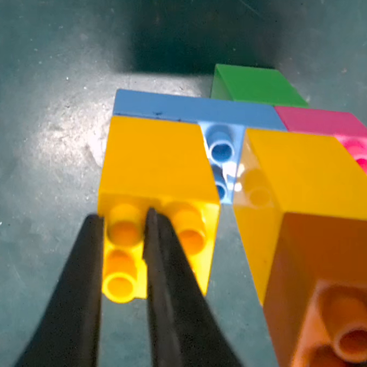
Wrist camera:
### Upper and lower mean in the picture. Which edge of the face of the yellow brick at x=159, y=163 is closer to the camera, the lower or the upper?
The lower edge.

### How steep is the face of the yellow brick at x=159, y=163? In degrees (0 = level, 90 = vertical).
89°.

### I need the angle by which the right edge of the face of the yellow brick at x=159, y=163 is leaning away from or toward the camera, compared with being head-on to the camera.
8° away from the camera.

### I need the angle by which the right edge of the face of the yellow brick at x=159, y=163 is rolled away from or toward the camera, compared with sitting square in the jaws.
3° away from the camera.

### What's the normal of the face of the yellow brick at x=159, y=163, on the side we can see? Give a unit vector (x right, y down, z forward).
x=0.11, y=-0.79, z=-0.61

